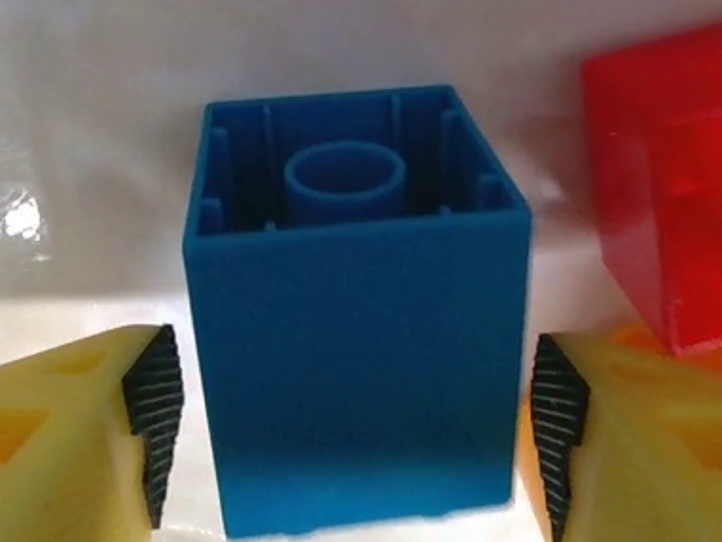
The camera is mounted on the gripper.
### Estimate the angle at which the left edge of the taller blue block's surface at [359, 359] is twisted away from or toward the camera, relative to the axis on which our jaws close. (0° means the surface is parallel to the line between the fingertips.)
7 deg toward the camera

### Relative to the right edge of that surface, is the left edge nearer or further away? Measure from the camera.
Nearer

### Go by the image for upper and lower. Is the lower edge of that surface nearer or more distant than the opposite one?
More distant

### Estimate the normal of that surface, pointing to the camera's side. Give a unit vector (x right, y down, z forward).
[0.12, 0.54, -0.83]

